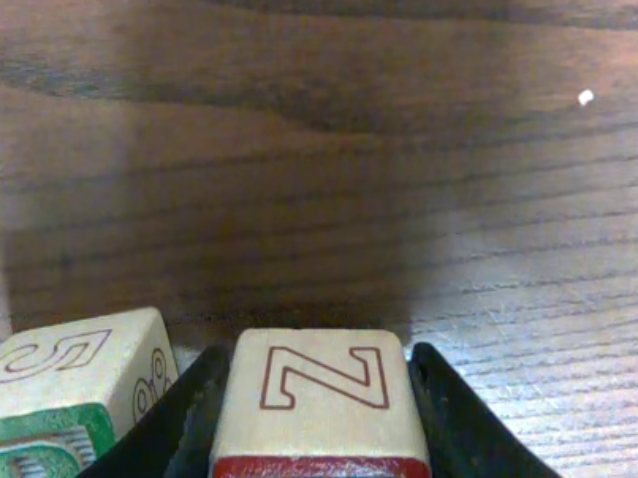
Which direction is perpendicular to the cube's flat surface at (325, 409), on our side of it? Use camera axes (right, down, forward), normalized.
(0.02, -0.90, -0.43)
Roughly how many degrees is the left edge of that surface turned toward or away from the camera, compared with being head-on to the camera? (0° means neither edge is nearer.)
2 degrees toward the camera
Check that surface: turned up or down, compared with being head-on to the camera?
Up
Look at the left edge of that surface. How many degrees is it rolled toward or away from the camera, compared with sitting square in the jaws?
0 degrees
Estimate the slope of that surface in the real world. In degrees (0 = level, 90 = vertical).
82 degrees
